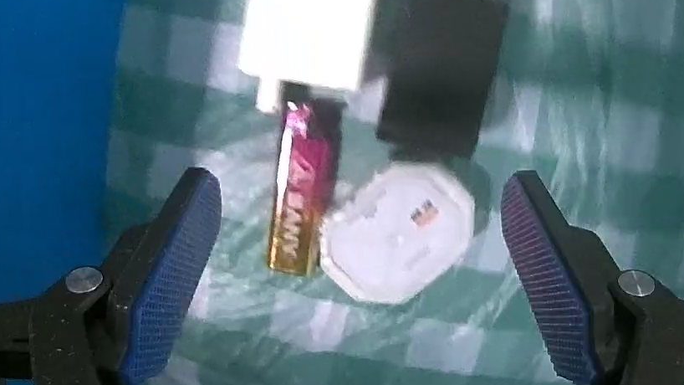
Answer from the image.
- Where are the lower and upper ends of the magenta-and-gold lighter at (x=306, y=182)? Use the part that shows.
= (x=291, y=274) and (x=321, y=90)
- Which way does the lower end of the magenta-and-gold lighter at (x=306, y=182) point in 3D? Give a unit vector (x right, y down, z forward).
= x=-0.16, y=0.95, z=0.25
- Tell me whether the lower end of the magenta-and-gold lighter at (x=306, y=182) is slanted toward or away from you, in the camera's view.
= Away from me.
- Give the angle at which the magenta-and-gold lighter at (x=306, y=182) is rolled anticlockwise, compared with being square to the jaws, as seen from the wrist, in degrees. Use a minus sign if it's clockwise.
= -10
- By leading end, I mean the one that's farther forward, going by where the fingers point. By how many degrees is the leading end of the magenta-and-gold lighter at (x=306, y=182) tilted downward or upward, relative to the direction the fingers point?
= 73° upward.
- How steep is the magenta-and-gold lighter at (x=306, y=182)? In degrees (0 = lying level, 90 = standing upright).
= 2°.
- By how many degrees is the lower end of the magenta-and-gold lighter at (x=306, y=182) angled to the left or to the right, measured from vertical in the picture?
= 9° to the left.
